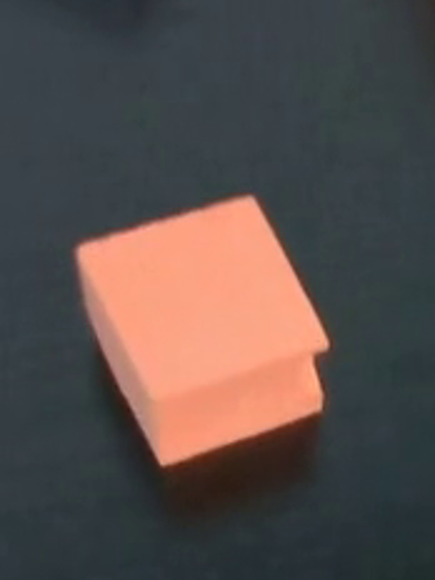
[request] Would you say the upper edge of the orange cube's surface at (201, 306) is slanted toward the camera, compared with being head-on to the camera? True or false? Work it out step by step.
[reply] Normal (right, down, forward): [0.01, -0.50, -0.87]
Result: false
